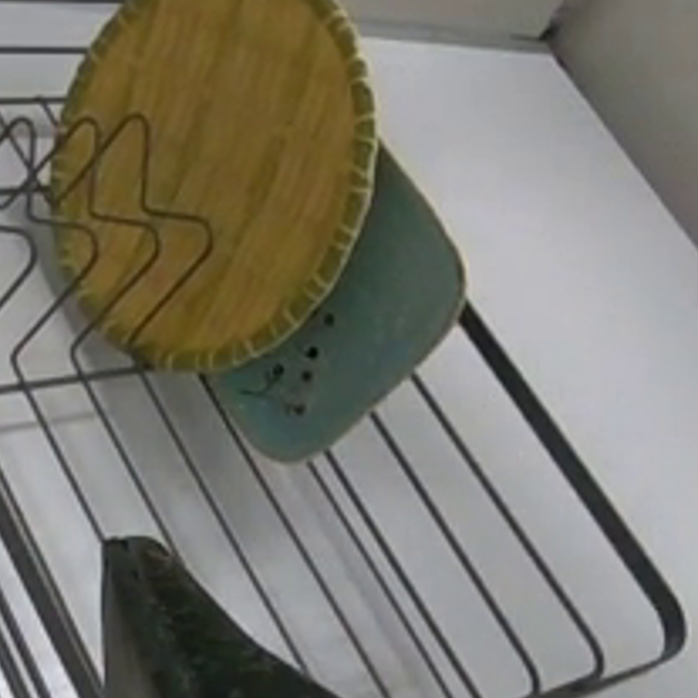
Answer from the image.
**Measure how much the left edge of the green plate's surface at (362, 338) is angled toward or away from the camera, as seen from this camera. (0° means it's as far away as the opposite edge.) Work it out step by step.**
Normal (right, down, forward): [-0.62, 0.02, -0.79]
Result: 37 degrees away

